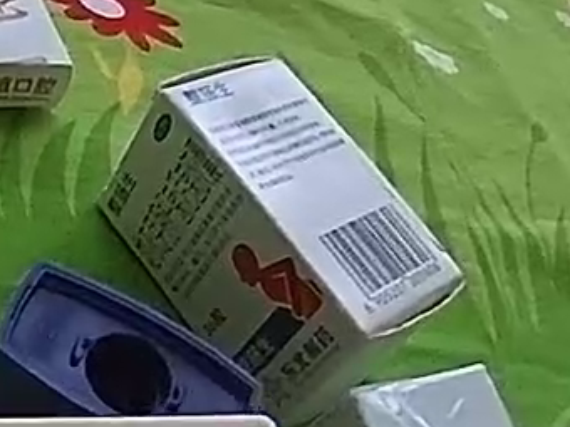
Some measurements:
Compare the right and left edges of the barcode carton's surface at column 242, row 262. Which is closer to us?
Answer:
The right edge
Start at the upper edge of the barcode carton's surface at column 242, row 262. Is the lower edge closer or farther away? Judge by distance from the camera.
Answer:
Farther away
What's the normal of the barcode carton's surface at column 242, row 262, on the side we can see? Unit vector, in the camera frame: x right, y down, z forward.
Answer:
x=-0.62, y=0.27, z=-0.74
